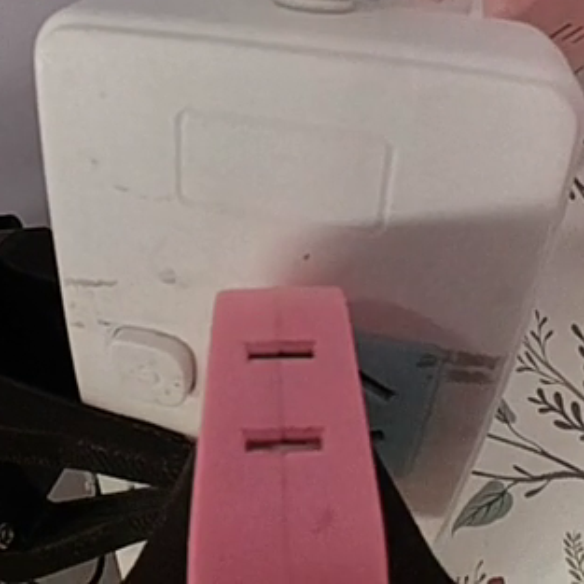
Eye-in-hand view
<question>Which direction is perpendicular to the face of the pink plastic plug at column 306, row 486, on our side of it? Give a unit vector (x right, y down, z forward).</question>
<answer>[0.05, -0.74, -0.67]</answer>
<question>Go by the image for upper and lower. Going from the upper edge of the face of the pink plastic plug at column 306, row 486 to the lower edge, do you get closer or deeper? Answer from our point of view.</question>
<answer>Closer.</answer>
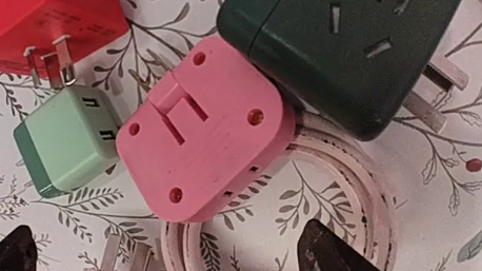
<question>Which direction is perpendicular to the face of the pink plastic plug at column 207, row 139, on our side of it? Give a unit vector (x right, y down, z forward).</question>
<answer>[-0.36, -0.06, -0.93]</answer>
